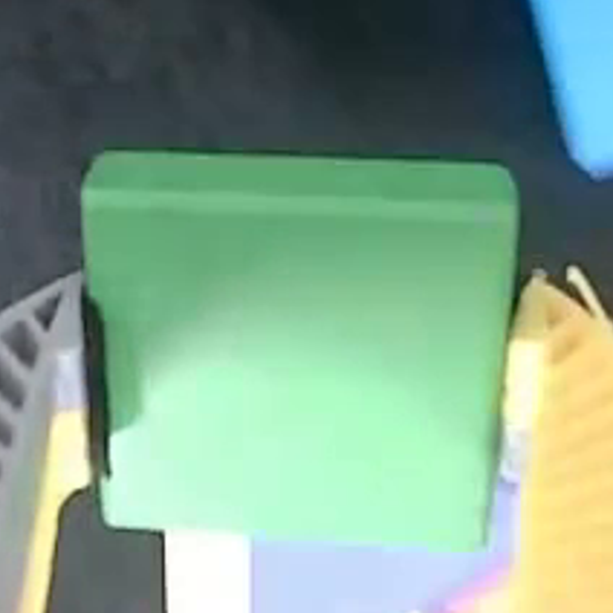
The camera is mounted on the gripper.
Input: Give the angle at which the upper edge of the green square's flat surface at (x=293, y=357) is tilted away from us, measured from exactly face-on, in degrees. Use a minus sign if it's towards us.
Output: -35
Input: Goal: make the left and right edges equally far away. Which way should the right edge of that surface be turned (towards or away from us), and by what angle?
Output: Turn it away from us by 5 degrees.
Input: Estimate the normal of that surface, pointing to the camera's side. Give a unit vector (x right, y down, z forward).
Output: (-0.06, 0.54, -0.84)
